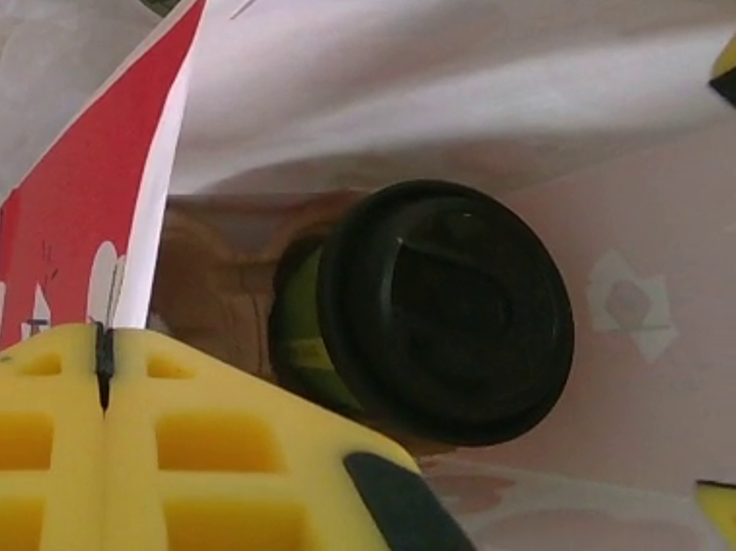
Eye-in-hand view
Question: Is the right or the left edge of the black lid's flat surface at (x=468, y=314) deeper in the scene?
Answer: right

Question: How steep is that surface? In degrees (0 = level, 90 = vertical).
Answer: 4 degrees

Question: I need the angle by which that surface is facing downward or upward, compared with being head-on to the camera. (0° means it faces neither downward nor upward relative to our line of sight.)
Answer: up by 6 degrees

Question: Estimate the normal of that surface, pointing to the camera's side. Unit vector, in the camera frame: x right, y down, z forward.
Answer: (0.42, -0.13, -0.90)

